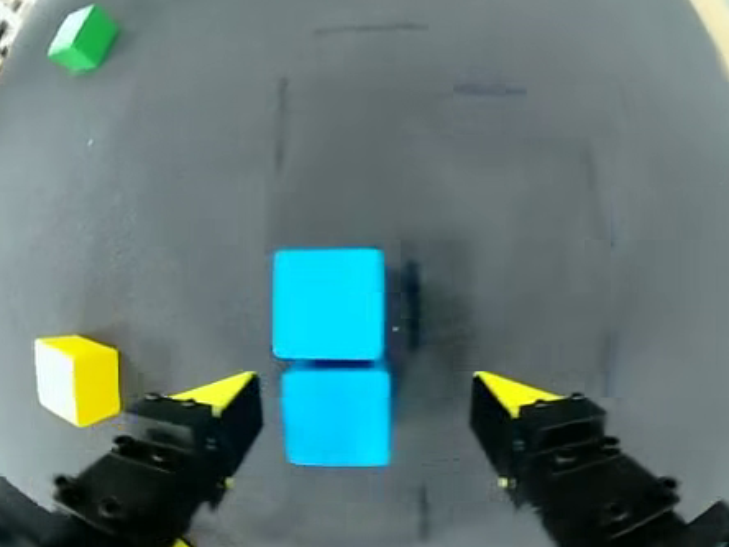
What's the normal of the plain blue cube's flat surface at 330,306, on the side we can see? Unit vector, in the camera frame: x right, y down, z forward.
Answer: (-0.03, -0.05, -1.00)
